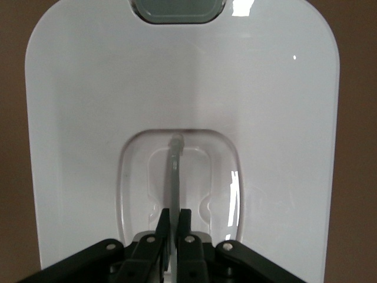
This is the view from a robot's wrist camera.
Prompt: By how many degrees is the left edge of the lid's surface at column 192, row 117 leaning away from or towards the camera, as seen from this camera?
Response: 1 deg away from the camera

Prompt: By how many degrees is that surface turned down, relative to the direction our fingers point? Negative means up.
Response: 3

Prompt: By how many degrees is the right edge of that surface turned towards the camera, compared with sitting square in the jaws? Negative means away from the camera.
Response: 1

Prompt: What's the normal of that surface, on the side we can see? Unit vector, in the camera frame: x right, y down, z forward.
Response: (-0.03, 0.14, -0.99)

